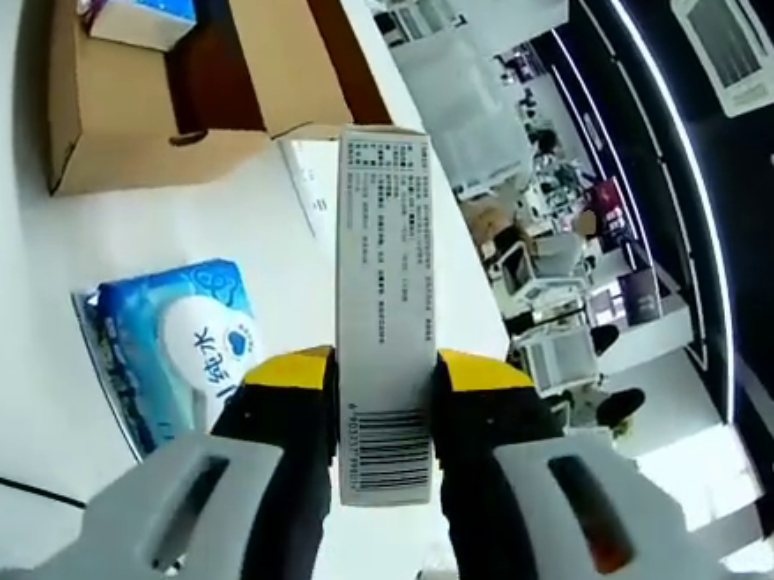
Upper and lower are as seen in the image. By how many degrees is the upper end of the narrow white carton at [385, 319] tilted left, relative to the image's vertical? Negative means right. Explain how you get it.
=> Ends: upper [384, 128]; lower [384, 505]
Result: 0
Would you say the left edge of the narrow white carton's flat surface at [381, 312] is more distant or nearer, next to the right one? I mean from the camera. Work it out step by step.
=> Normal (right, down, forward): (0.16, 0.03, -0.99)
Result: nearer
